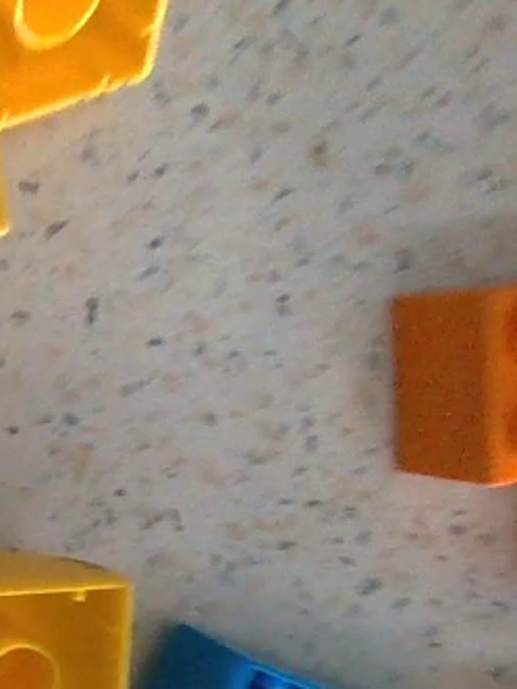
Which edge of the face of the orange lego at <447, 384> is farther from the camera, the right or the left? the left edge
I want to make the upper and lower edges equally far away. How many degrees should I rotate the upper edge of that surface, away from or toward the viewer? turn it 10° away from the viewer
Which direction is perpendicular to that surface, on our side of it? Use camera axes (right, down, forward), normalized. (-0.78, 0.11, -0.62)
